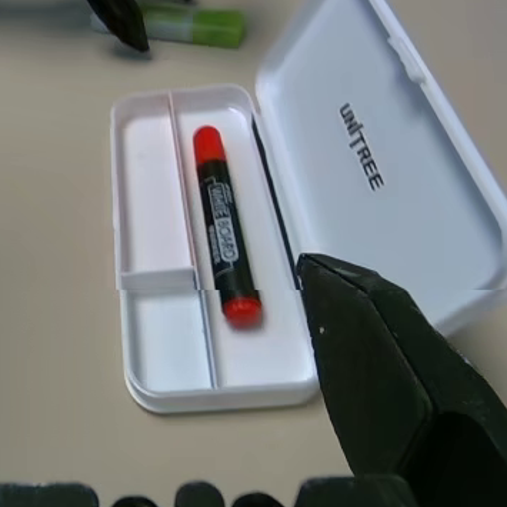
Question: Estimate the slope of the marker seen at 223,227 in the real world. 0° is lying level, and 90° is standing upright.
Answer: 0°.

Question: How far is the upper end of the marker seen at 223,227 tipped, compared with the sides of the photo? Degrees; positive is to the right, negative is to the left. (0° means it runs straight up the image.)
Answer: -12

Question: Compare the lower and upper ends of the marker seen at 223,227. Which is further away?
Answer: The upper end.

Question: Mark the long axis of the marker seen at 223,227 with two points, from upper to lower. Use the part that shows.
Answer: 202,126 and 244,328

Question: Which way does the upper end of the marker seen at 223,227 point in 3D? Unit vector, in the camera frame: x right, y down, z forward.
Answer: x=-0.18, y=-0.80, z=0.57

